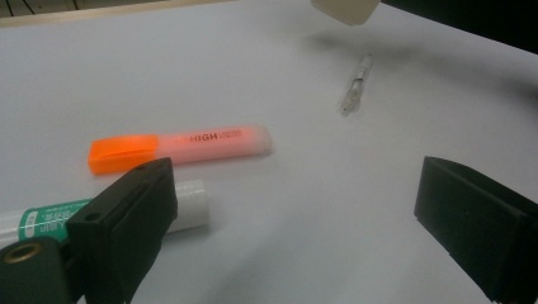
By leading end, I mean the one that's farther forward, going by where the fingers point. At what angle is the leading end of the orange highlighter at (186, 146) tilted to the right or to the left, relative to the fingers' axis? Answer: To the right by 73 degrees.
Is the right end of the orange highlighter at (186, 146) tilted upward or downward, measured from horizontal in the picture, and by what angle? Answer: Upward by 5 degrees.
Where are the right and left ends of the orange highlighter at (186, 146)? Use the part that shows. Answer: (270, 138) and (87, 155)
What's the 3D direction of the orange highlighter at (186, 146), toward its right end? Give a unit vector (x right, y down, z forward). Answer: [0.95, -0.10, 0.28]
